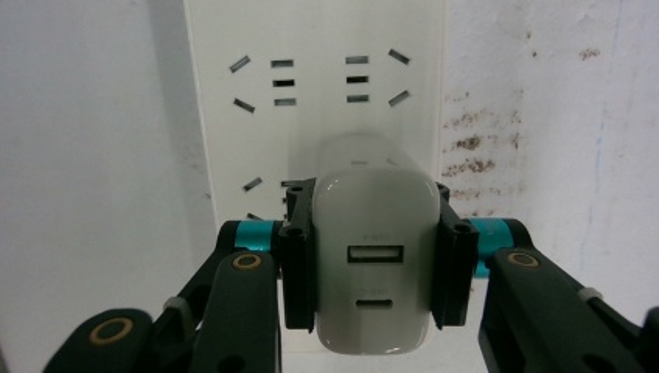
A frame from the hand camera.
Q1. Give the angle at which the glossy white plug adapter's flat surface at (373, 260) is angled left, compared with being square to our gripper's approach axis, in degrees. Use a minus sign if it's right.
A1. 0

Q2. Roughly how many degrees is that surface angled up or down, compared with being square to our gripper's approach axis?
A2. 3 degrees up

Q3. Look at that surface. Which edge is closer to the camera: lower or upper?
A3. the upper edge

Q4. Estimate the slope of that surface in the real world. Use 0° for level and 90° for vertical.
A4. 0 degrees

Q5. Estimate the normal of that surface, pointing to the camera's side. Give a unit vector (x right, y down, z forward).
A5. x=0.01, y=0.27, z=-0.96

